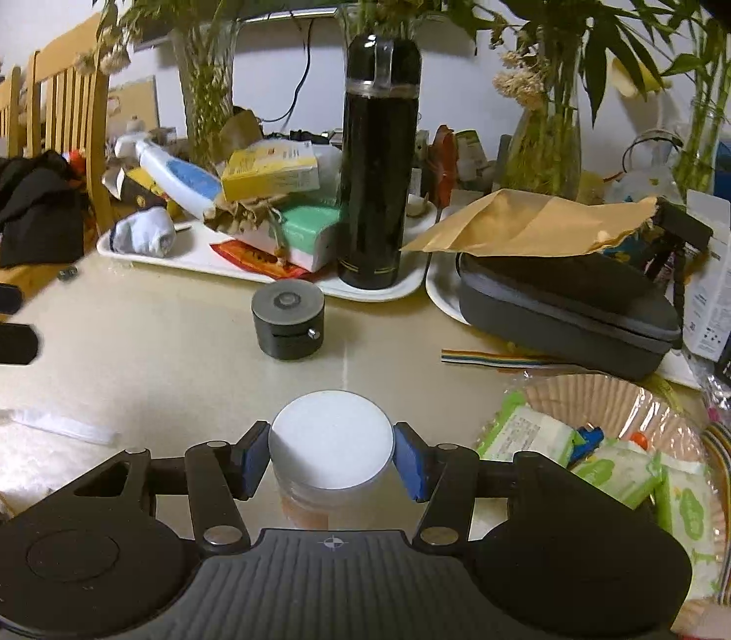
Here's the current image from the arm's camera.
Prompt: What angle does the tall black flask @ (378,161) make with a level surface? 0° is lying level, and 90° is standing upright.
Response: 89°

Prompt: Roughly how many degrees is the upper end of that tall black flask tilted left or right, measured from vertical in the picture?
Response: right by 4°

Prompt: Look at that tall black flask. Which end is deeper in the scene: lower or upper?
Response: lower

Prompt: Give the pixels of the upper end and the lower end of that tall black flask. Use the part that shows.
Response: (386,35) and (367,289)

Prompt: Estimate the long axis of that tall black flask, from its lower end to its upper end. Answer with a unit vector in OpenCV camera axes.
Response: x=0.08, y=-0.76, z=-0.65

